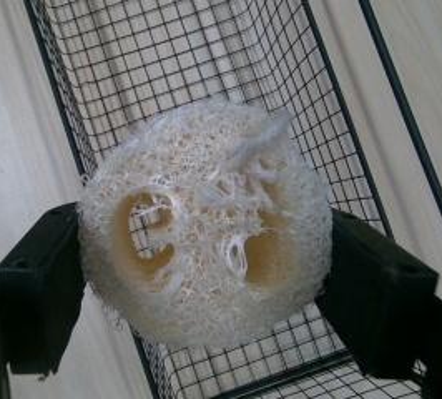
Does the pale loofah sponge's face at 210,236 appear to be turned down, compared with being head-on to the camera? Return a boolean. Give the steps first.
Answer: Normal (right, down, forward): (0.11, 0.13, -0.99)
Result: true
